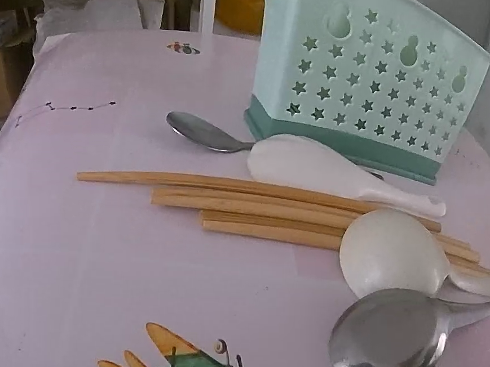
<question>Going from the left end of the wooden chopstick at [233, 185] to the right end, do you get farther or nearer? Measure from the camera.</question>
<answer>farther</answer>
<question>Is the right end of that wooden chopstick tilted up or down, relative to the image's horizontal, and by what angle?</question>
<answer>7 degrees down</answer>
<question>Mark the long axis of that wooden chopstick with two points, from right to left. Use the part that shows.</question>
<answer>[385, 213] and [76, 176]</answer>
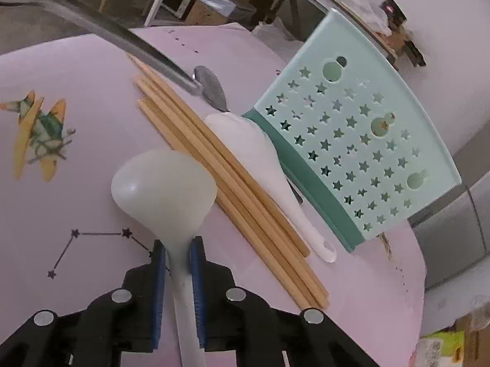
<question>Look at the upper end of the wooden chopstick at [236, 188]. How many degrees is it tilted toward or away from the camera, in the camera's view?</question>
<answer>2 degrees away from the camera</answer>
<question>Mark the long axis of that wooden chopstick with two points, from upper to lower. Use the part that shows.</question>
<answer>[138, 75] and [324, 308]</answer>
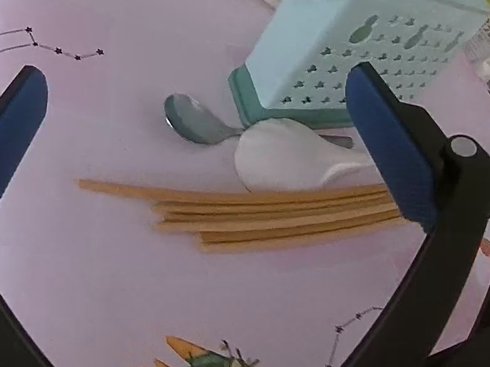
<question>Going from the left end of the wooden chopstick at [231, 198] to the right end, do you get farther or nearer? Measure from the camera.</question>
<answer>farther</answer>
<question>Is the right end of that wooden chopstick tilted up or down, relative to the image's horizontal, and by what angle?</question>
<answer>1 degree down</answer>
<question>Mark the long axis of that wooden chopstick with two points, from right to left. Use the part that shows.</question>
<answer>[386, 187] and [76, 184]</answer>
